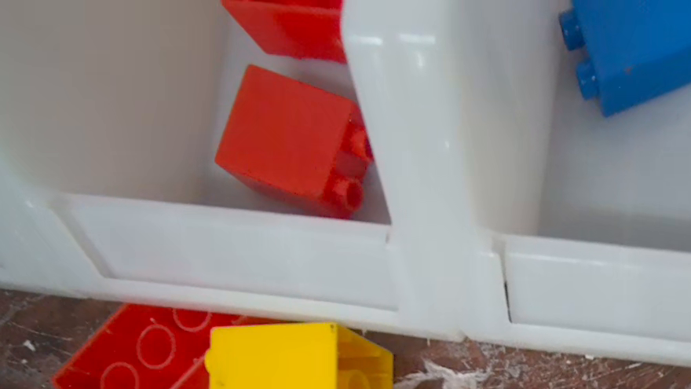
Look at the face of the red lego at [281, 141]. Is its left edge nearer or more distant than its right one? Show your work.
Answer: Normal (right, down, forward): (-0.47, -0.44, -0.76)
Result: more distant
